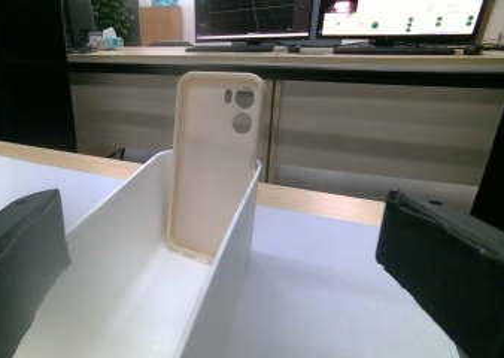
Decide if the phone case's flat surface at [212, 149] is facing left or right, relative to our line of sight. Left.
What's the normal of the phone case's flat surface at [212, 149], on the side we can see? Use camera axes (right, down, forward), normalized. x=-0.29, y=0.20, z=-0.94
